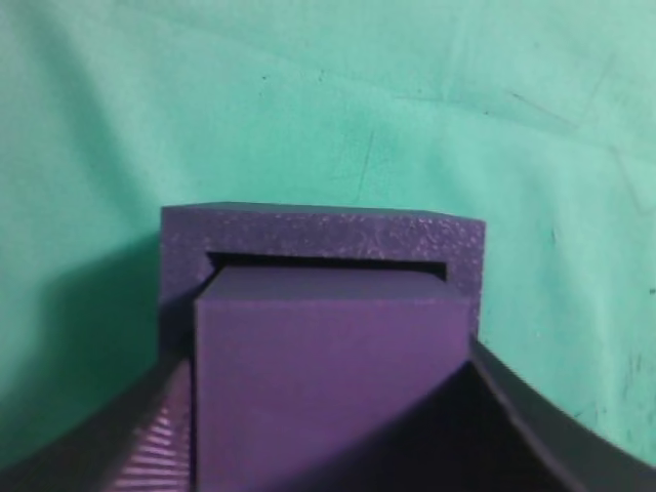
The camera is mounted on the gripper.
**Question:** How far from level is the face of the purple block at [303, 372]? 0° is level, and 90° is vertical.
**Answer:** 6 degrees

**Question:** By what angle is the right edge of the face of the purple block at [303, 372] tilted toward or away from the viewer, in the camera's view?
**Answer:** Away by 3 degrees

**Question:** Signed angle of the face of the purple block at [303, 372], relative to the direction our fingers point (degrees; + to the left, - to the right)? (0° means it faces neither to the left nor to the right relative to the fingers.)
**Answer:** -4

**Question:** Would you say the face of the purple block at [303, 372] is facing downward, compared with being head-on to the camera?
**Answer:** Yep

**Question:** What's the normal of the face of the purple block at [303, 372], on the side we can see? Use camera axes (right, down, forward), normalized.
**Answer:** (0.09, 0.10, -0.99)

